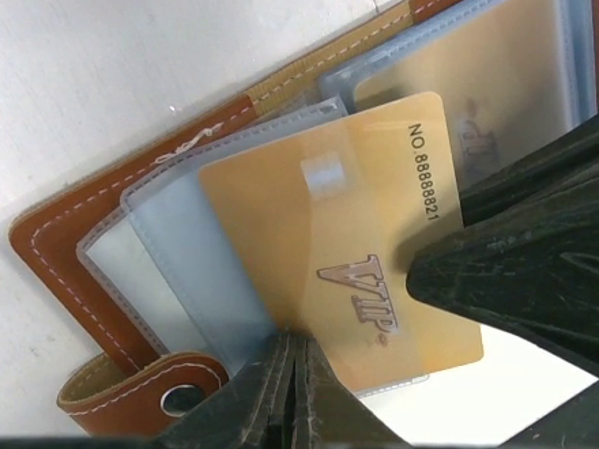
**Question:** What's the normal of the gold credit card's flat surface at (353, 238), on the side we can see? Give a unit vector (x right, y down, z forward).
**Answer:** x=0.02, y=0.49, z=-0.87

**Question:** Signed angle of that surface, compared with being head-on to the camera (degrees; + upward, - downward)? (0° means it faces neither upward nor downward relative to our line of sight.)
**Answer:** -31

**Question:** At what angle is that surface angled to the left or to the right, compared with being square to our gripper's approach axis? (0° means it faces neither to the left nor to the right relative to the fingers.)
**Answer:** 3° right

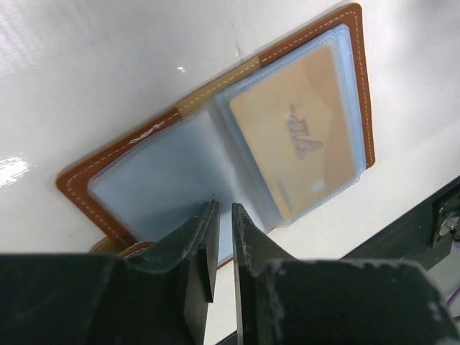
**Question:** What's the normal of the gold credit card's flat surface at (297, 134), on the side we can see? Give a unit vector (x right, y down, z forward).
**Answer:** x=0.38, y=0.42, z=-0.82

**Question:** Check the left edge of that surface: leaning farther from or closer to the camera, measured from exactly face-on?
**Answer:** Closer

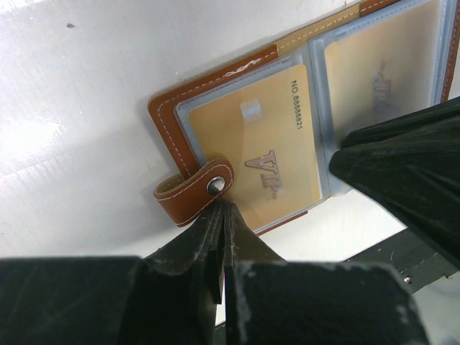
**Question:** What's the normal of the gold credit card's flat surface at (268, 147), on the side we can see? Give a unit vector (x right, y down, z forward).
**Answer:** x=0.33, y=0.52, z=-0.79

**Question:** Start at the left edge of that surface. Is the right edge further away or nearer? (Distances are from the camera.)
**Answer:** Further away

